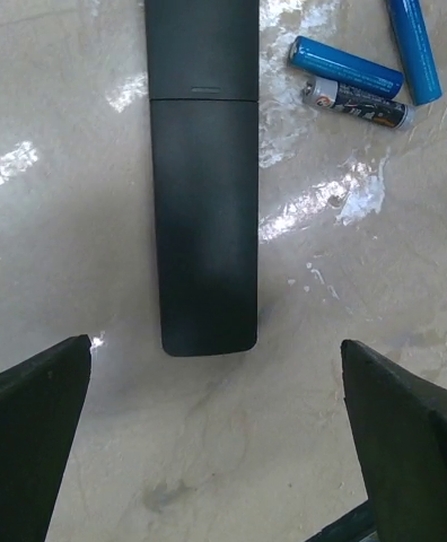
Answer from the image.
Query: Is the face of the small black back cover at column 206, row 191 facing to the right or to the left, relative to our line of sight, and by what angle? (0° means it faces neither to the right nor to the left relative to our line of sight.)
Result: 6° right
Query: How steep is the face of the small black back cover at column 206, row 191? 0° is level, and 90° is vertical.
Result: 0°
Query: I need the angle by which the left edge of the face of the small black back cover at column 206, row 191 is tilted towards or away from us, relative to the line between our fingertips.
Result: 10° towards
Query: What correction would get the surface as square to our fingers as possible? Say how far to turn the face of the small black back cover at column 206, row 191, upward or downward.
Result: turn it 33° down
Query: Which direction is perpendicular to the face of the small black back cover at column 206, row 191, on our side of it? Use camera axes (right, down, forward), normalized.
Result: (0.15, 0.25, -0.96)
